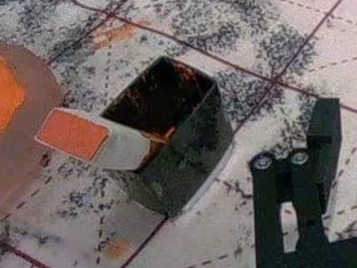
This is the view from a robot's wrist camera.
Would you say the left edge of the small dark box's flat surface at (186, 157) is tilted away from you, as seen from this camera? no
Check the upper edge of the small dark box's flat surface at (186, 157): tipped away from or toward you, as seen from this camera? toward
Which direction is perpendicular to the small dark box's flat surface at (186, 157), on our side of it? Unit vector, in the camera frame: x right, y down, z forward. (0.74, 0.46, -0.49)
